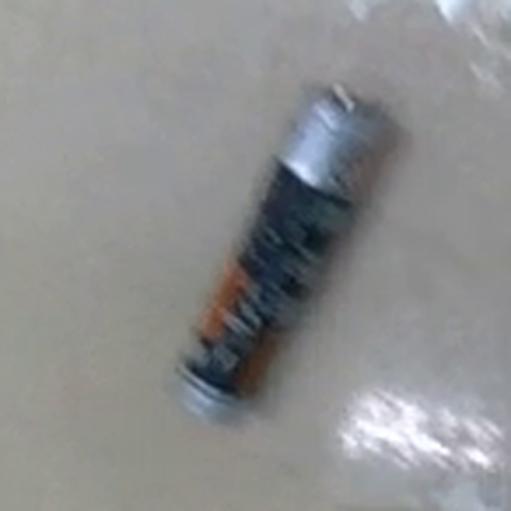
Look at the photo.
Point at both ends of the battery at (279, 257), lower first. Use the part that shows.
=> (200, 416) and (360, 97)
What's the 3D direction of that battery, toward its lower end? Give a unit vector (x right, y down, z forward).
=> (-0.43, 0.86, 0.27)
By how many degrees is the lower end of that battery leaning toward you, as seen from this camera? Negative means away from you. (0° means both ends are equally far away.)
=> -15
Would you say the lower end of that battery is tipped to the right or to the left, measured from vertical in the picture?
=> left
